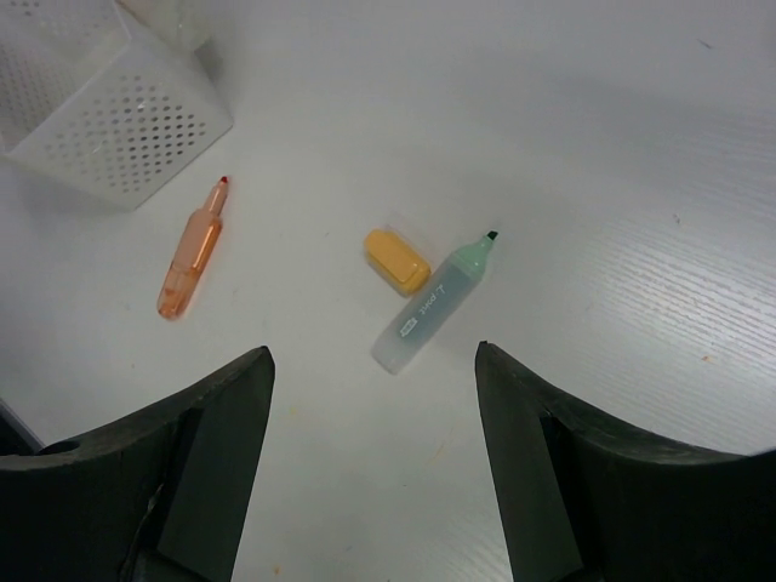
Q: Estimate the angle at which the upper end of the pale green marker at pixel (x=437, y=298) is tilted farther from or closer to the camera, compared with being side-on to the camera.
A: Closer to the camera by 1 degree
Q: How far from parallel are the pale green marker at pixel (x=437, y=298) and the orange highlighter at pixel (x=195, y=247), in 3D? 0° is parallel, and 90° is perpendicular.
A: 21 degrees
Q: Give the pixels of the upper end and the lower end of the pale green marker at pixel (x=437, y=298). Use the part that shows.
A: (x=495, y=232) and (x=380, y=363)
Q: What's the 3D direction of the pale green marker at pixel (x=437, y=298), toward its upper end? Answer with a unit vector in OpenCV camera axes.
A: [0.65, -0.76, -0.08]
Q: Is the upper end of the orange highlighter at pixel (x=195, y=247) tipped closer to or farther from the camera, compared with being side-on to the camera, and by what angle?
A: Farther from the camera by 1 degree
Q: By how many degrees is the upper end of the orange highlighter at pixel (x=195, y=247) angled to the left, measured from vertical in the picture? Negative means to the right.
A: -23
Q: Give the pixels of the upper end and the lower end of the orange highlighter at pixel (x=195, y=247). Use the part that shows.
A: (x=225, y=176) and (x=165, y=318)
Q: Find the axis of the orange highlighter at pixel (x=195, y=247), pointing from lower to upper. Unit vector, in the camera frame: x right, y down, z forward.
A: [0.37, -0.93, 0.08]
